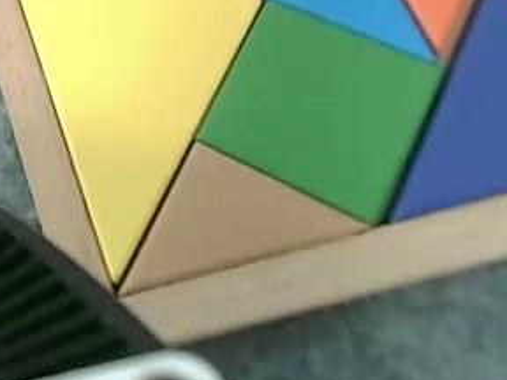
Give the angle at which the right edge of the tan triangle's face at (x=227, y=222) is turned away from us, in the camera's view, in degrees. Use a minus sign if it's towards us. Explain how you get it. Normal (right, down, forward): [0.13, -0.23, -0.96]
Result: 6
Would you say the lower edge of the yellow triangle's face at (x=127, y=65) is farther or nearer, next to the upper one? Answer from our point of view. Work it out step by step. Normal (right, down, forward): [0.12, -0.24, -0.96]
Result: Nearer.
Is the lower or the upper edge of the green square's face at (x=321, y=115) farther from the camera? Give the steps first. Normal (right, down, forward): [0.14, -0.25, -0.96]
Result: Upper.
